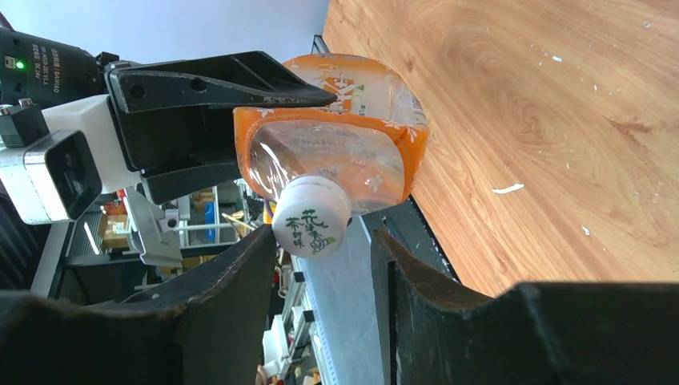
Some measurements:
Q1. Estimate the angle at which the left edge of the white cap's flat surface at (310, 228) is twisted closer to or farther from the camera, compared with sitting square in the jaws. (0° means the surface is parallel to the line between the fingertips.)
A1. 5 degrees farther

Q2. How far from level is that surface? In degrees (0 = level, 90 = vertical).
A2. 63 degrees

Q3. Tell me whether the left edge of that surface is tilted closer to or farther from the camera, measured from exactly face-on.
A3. Farther

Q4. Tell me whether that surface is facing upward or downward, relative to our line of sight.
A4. Down

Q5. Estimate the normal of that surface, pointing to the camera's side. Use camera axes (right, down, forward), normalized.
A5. (-0.09, 0.41, -0.91)

